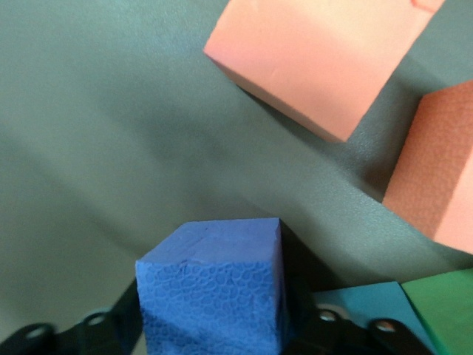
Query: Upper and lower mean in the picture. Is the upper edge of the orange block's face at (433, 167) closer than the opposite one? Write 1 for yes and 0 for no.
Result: 0
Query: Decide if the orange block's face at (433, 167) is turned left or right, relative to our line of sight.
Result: left
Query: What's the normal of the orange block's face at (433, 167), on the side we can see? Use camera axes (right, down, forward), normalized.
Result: [-0.94, -0.30, 0.15]
